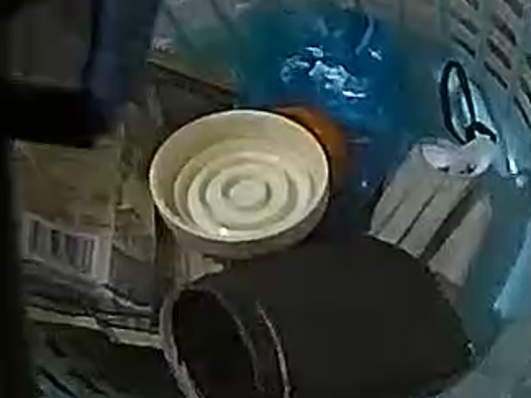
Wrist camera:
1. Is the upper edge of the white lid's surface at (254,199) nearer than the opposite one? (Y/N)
N
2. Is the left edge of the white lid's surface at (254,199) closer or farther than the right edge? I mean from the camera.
farther
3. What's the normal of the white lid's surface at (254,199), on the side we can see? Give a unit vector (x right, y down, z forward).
x=-0.19, y=-0.31, z=-0.93
